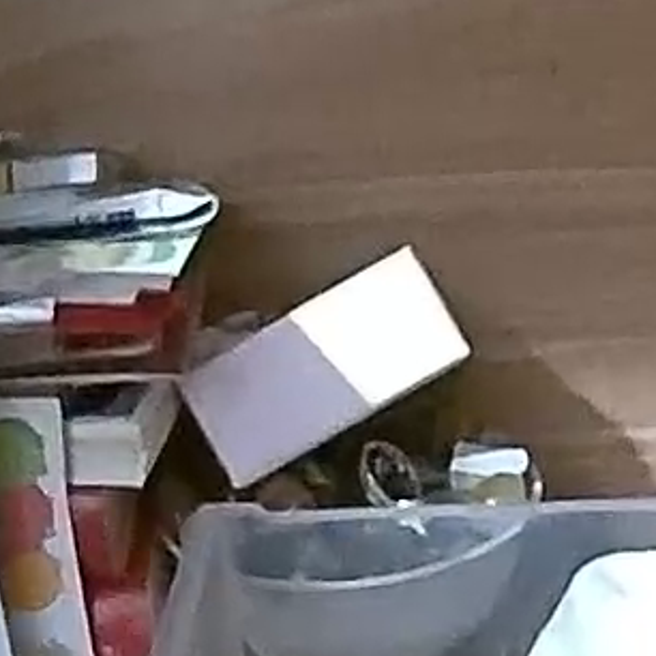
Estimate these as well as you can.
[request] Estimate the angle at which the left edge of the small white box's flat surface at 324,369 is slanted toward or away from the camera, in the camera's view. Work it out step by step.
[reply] Normal (right, down, forward): [-0.09, 0.02, -1.00]
Result: 5° away
